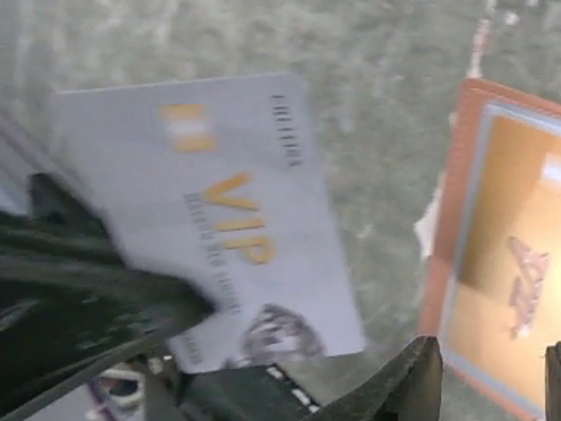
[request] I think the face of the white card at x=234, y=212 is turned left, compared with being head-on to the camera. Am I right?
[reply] yes
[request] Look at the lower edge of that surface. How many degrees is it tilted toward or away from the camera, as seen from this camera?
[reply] 31 degrees away
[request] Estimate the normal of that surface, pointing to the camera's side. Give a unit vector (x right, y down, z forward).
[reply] (-0.15, 0.50, -0.85)
